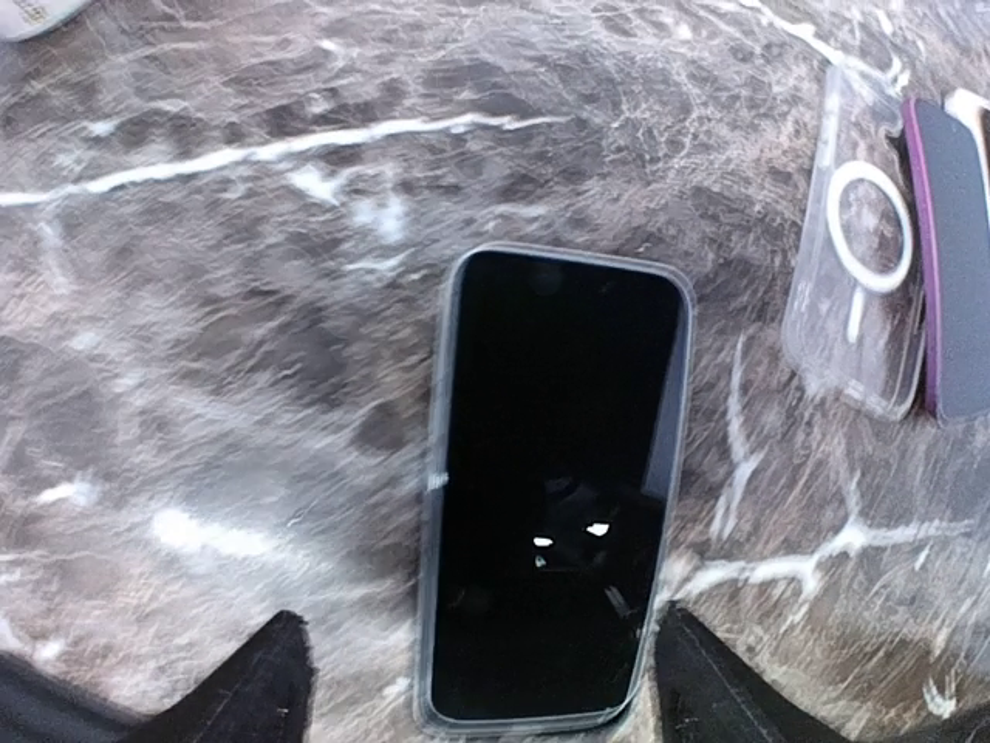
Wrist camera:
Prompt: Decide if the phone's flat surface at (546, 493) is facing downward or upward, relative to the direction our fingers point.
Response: upward

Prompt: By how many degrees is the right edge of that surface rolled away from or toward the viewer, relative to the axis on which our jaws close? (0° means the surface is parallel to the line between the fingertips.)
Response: away from the viewer by 5 deg

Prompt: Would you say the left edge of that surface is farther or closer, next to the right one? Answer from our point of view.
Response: closer

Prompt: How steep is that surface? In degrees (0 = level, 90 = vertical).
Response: 0 deg

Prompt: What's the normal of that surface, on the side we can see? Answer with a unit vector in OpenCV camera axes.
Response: x=0.11, y=-0.03, z=-0.99

